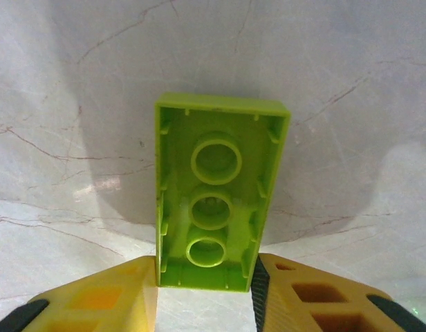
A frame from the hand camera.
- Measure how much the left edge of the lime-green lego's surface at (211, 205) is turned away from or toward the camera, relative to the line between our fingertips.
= 3 degrees away.
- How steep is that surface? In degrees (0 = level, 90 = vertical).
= 3 degrees.
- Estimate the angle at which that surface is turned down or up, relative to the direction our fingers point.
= 0 degrees.
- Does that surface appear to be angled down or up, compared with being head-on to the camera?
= Down.
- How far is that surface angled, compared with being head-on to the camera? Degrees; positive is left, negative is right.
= 1
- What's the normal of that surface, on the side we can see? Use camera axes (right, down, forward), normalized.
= x=-0.01, y=0.44, z=-0.90
